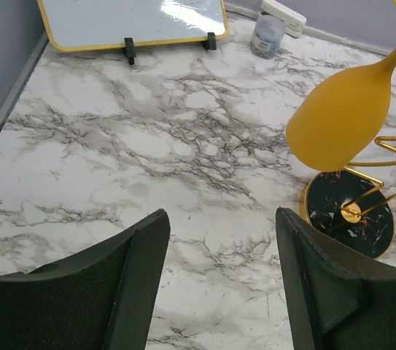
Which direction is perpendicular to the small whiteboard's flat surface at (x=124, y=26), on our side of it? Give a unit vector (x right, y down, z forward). [0.28, 0.10, -0.96]
